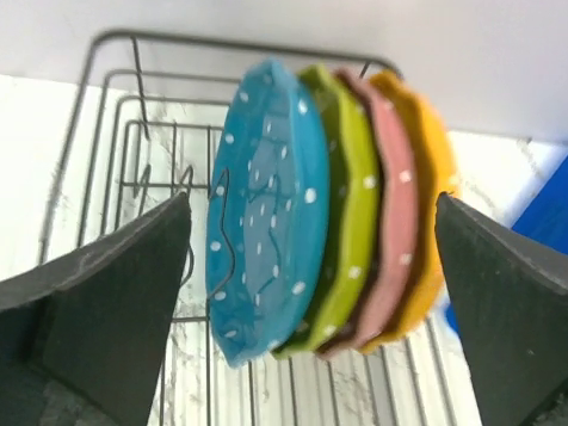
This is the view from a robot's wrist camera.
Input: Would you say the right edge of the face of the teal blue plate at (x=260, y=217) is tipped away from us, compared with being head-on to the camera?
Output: no
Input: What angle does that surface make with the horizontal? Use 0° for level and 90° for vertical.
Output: 81°
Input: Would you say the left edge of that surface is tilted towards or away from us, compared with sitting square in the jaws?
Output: away
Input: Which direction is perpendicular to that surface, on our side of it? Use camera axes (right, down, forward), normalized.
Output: x=-0.93, y=-0.05, z=-0.37
